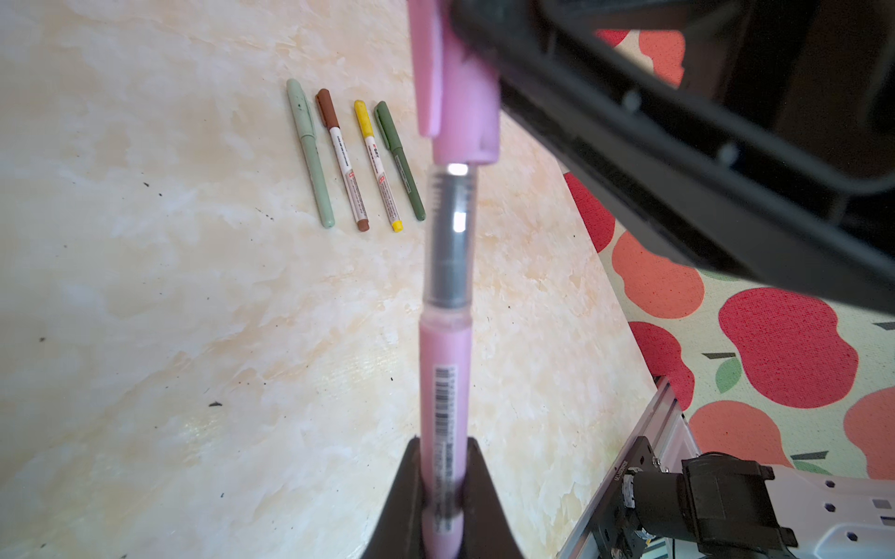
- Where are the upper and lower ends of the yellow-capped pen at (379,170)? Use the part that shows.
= (357,100) and (398,231)
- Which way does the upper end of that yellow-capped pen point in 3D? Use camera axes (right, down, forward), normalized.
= [-0.33, -0.93, 0.16]
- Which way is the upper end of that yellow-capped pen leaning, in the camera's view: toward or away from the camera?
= Away from the camera.
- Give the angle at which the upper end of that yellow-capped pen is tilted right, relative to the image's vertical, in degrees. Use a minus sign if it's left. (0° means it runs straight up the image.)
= -17
